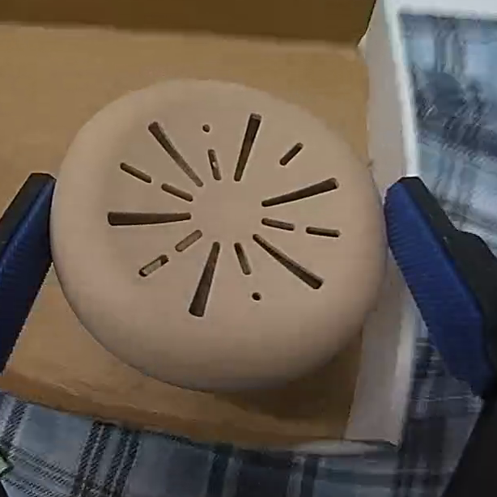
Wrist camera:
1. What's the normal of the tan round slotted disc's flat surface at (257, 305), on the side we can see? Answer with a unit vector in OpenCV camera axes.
x=0.20, y=-0.35, z=-0.92
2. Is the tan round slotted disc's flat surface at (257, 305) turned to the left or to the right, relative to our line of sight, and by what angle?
Right by 13 degrees
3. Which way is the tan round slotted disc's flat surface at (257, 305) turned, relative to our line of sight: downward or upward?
Up
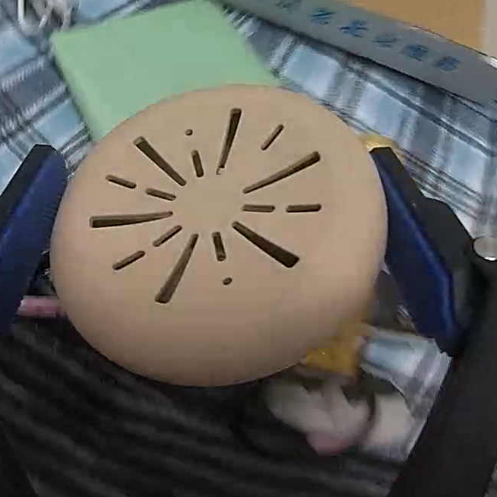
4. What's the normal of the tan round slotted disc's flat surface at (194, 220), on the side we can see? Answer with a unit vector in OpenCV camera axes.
x=-0.05, y=-0.39, z=-0.92
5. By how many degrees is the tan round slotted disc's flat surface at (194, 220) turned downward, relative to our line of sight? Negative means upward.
-27
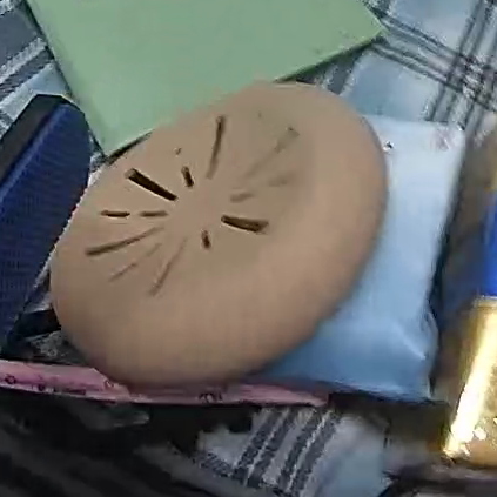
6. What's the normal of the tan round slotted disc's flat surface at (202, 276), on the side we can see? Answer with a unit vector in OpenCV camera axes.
x=-0.47, y=-0.63, z=-0.62
